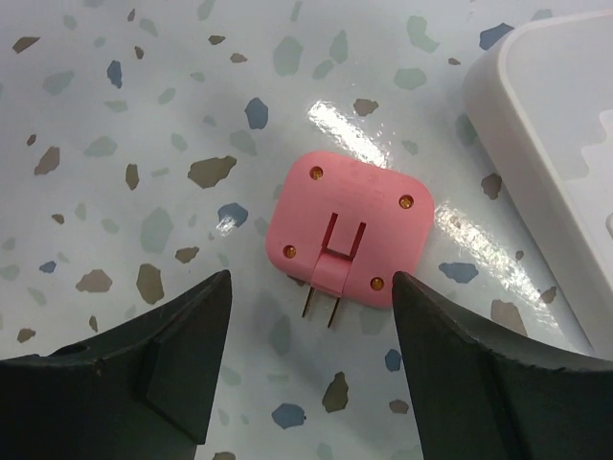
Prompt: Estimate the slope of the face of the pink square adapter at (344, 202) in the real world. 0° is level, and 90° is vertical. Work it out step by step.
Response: Normal (right, down, forward): [-0.22, -0.03, -0.97]
Up: [-0.23, -0.04, -0.97]
Result: 1°

